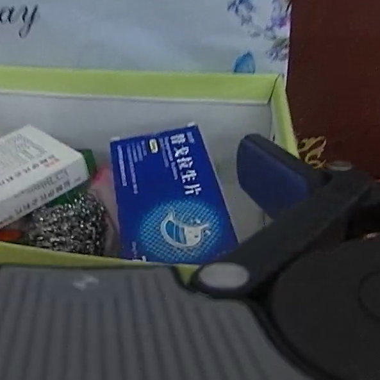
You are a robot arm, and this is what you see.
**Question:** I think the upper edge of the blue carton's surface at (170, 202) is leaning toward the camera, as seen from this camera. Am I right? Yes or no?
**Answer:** no

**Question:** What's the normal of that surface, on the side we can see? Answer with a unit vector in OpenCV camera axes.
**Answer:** [-0.06, -0.66, -0.75]

